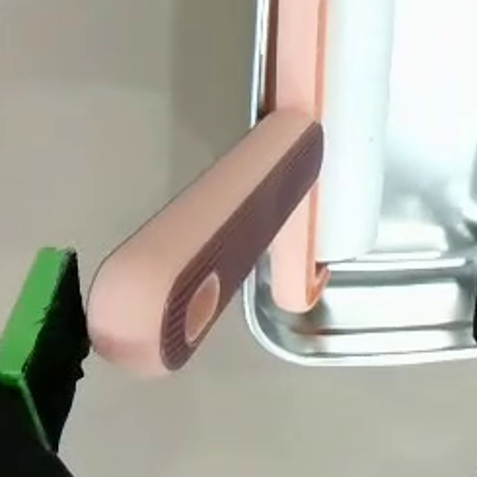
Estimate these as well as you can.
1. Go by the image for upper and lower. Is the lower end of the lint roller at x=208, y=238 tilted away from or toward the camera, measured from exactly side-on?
Toward the camera.
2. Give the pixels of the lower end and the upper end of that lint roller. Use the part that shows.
x=102, y=356 and x=313, y=118
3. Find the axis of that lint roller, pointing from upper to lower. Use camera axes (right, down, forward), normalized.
x=-0.38, y=0.47, z=-0.79
